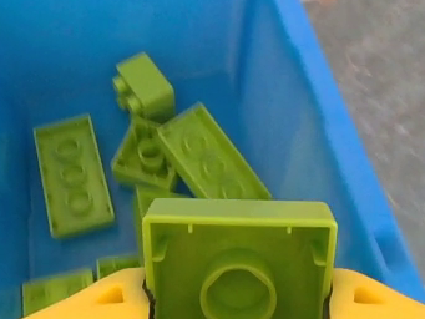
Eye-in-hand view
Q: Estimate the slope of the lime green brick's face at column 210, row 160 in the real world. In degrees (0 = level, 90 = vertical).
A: 15 deg
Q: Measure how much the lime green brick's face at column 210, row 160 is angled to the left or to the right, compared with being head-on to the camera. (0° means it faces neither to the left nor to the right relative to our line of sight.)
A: 15 deg right
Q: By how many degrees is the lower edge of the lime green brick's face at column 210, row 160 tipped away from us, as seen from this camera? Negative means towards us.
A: -19
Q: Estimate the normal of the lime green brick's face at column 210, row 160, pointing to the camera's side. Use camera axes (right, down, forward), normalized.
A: (0.25, -0.32, -0.91)
